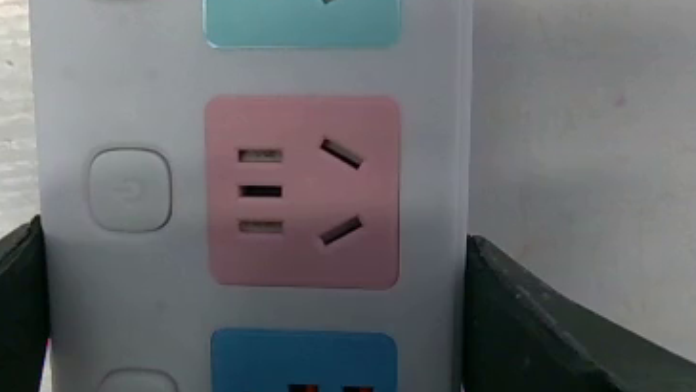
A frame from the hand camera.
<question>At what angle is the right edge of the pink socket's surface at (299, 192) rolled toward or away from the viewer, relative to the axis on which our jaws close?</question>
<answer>toward by 5 degrees</answer>
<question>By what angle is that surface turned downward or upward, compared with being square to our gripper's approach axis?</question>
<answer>up by 42 degrees</answer>
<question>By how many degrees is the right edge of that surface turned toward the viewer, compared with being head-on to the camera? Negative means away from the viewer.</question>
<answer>5</answer>
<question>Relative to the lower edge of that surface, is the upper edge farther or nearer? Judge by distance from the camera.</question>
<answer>nearer</answer>
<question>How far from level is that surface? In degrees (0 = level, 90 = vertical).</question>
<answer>11 degrees</answer>
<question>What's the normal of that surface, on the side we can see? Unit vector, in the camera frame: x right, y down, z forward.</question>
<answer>(-0.02, 0.20, -0.98)</answer>
